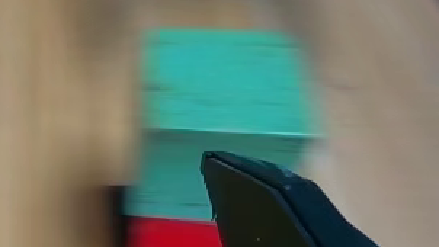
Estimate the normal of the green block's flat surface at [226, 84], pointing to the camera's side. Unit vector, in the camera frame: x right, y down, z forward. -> x=0.19, y=-0.68, z=-0.71
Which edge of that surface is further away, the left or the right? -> right
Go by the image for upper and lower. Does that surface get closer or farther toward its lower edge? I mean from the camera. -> closer
